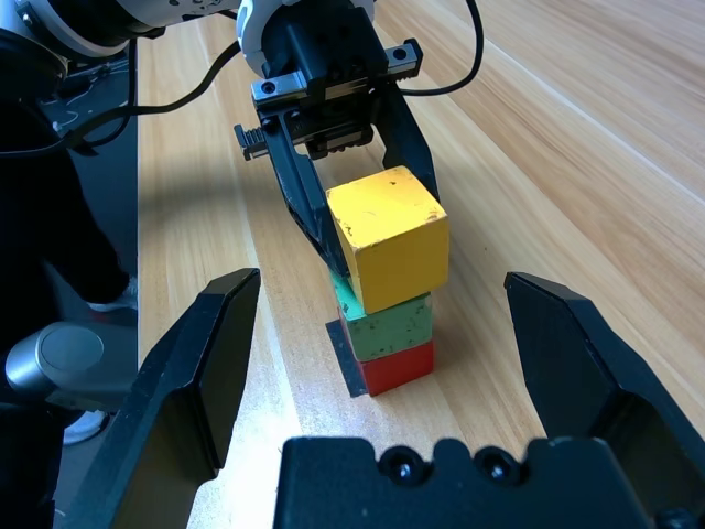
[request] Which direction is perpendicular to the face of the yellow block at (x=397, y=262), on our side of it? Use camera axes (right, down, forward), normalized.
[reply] x=0.32, y=0.58, z=-0.75
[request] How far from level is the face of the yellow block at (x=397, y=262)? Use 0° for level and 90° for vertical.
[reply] 81 deg
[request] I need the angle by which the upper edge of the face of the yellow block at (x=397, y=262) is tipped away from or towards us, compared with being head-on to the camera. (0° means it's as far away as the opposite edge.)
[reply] towards us by 39 deg
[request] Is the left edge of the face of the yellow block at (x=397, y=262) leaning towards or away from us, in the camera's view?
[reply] towards us
